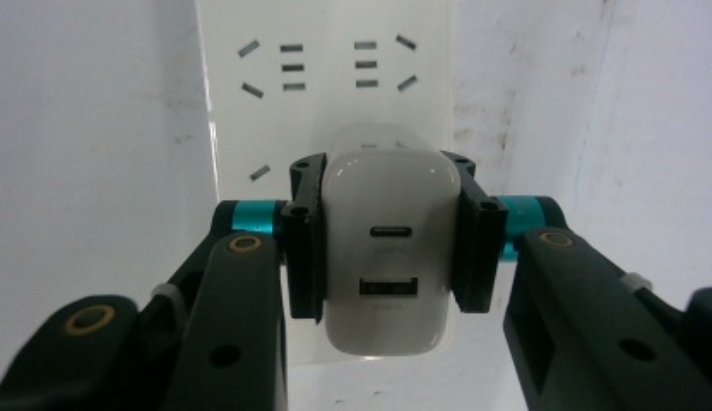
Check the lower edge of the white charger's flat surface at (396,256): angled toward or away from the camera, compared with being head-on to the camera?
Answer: Away.
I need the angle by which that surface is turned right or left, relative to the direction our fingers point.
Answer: 0 degrees.
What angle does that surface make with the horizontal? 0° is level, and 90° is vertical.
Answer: 8 degrees.
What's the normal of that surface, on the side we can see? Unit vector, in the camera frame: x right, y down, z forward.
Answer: x=0.02, y=0.28, z=-0.96
